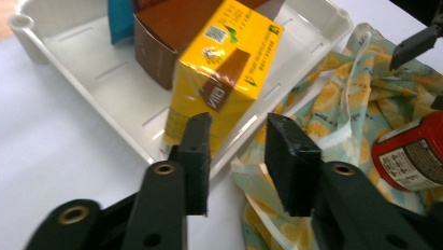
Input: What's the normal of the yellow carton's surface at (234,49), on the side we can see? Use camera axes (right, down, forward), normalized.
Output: (0.28, -0.45, -0.85)
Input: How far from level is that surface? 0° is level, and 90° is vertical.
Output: 1°
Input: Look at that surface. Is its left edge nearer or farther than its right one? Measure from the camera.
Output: nearer
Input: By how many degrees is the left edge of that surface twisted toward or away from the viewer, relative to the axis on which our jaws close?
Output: toward the viewer by 15°
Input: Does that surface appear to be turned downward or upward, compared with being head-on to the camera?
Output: upward
